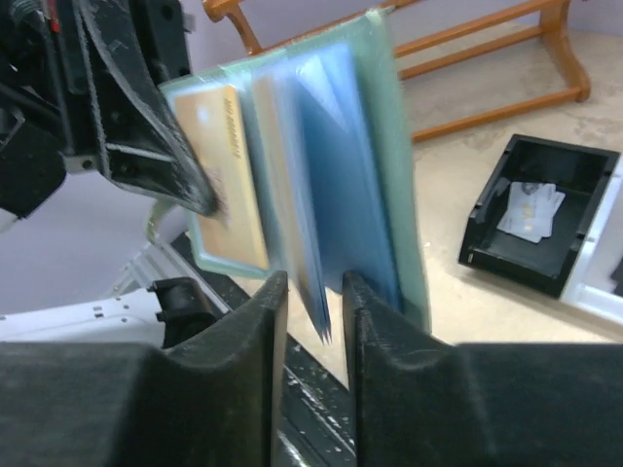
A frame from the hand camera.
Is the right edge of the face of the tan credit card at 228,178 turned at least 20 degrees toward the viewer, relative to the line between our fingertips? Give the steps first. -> Normal (right, down, forward): [-0.68, 0.29, -0.67]
Line between the fingertips: [1.00, -0.01, -0.02]
Result: Yes.
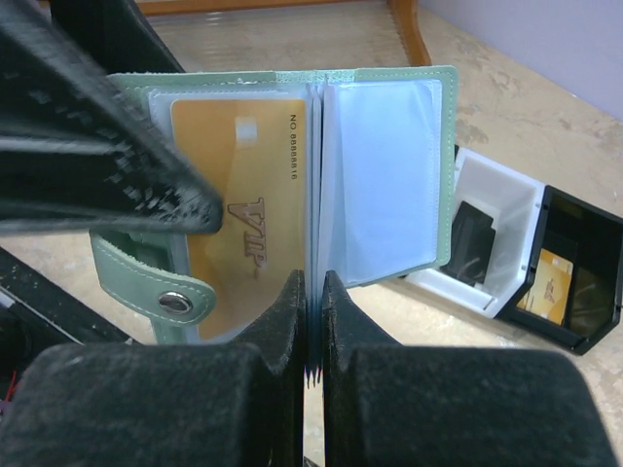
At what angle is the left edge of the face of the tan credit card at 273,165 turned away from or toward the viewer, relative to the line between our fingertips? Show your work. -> Normal (right, down, forward): [0.28, 0.29, -0.92]
Line between the fingertips: [1.00, -0.01, -0.02]
Result: Toward by 17 degrees.
